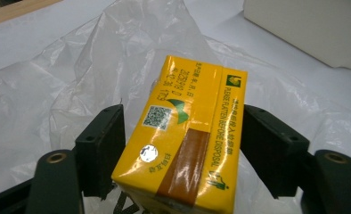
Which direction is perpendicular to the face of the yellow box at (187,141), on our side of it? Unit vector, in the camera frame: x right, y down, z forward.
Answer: [0.06, -0.55, -0.84]
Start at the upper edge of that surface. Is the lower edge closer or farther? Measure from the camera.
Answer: closer
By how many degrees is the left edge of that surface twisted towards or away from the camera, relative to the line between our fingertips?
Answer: 0°
